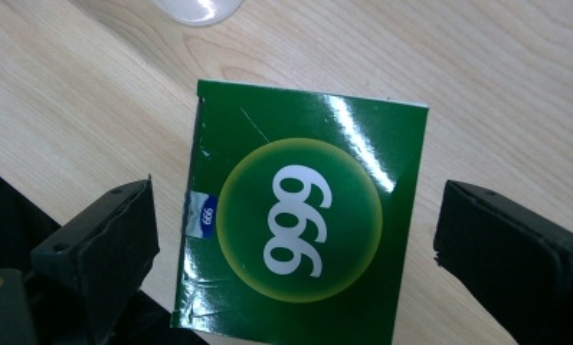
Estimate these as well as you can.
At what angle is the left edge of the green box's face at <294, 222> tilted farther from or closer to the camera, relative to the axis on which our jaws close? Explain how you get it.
Normal (right, down, forward): [0.03, 0.04, -1.00]
Line between the fingertips: [1.00, 0.01, 0.07]
Result: farther from the camera by 2°
